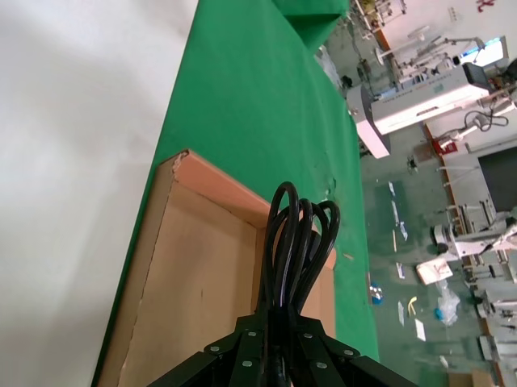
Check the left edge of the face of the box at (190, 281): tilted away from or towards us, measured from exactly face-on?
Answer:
Towards us
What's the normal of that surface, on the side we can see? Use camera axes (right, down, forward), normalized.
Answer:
(0.79, -0.25, -0.56)
